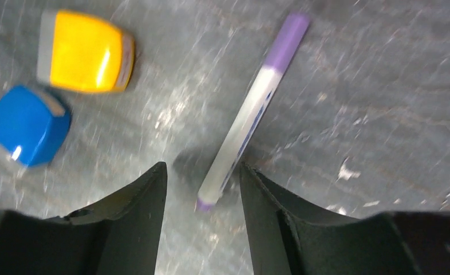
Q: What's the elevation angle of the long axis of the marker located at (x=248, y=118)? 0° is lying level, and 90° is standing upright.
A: 3°.
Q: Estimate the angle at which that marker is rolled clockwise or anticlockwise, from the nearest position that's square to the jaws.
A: Clockwise by 29°.
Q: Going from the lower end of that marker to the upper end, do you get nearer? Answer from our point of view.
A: Yes.
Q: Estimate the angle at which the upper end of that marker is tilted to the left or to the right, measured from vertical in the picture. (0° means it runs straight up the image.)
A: Right by 27°.
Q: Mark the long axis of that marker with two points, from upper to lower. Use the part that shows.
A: (x=302, y=14) and (x=200, y=211)
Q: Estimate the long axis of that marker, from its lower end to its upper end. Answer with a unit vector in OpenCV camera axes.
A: [0.44, -0.87, -0.22]
